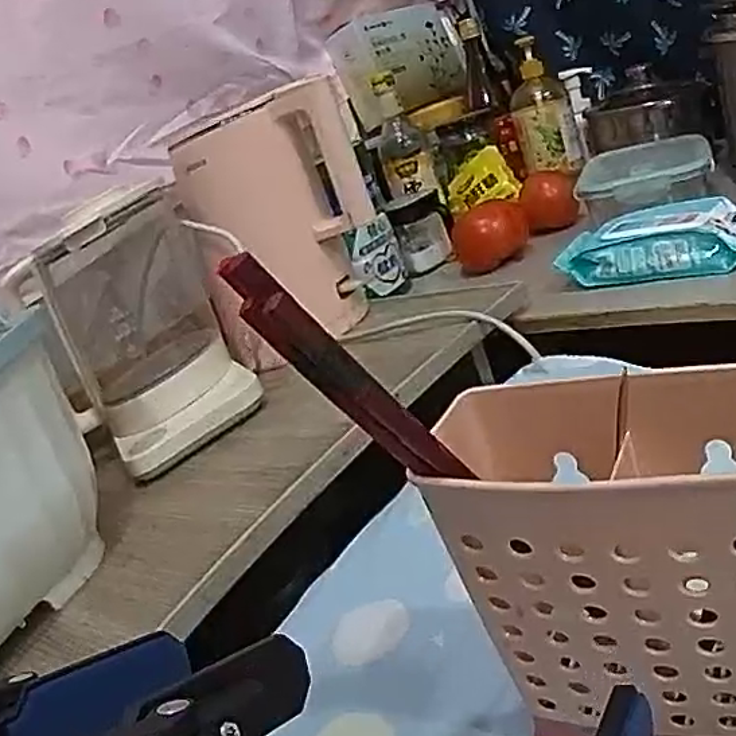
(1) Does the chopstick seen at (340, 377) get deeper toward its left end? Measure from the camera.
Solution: No
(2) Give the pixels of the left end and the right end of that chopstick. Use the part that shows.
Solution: (224, 260) and (462, 491)
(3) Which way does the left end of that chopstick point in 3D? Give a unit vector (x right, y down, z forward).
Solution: x=-0.67, y=-0.64, z=-0.37
